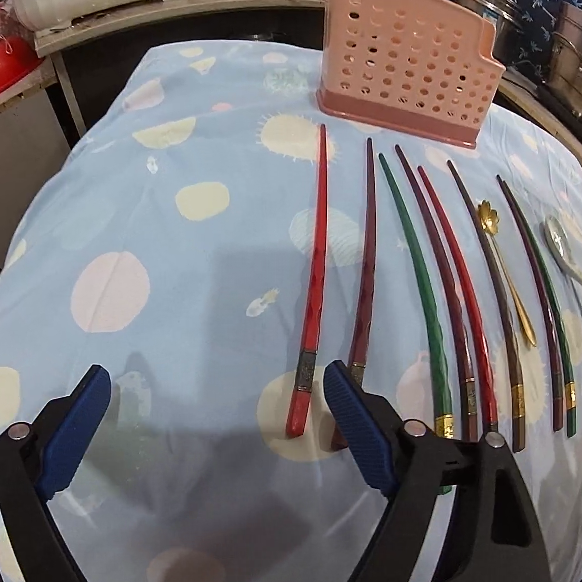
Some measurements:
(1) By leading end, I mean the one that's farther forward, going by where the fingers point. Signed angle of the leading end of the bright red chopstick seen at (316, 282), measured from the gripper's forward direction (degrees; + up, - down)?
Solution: 44
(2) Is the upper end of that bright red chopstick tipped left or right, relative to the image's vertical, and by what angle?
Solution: right by 5 deg
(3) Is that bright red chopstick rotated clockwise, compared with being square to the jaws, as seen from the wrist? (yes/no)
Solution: yes
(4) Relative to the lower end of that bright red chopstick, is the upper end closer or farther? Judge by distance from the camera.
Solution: farther
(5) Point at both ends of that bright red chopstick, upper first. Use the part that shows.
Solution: (322, 124) and (293, 438)
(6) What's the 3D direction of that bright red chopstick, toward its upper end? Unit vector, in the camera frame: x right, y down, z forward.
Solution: (0.13, -0.85, 0.51)
